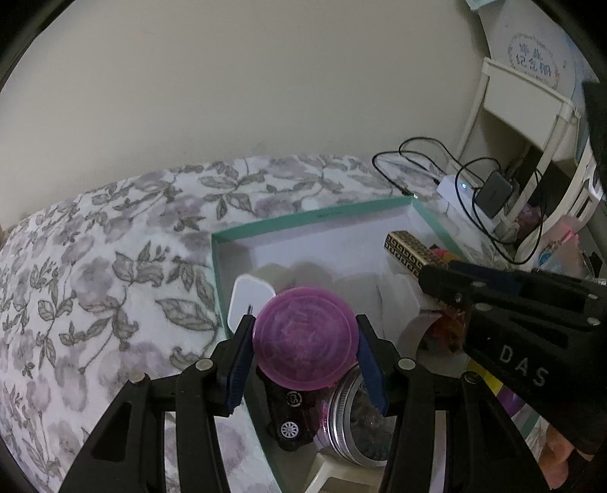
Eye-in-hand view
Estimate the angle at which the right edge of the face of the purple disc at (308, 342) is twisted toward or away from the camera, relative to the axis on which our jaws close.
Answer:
away by 5 deg
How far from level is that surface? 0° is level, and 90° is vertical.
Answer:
16 deg
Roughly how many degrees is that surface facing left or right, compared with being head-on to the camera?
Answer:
right by 7 deg
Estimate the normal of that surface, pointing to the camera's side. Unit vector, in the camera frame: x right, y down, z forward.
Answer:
x=0.11, y=-0.41, z=-0.91
